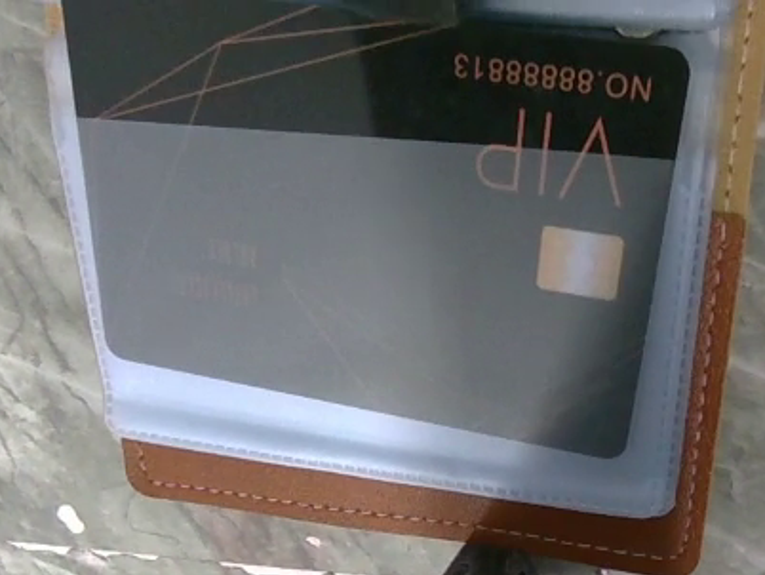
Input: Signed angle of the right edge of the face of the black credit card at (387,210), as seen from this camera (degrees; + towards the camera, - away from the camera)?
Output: 21
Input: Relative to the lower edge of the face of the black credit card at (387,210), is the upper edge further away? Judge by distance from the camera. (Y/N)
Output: N
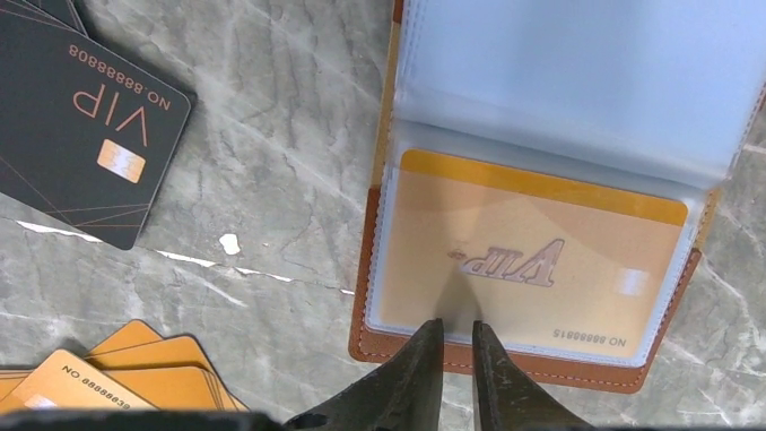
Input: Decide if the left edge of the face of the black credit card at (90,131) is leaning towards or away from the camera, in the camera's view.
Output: away
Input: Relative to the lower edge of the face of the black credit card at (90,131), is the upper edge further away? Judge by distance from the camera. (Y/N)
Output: N
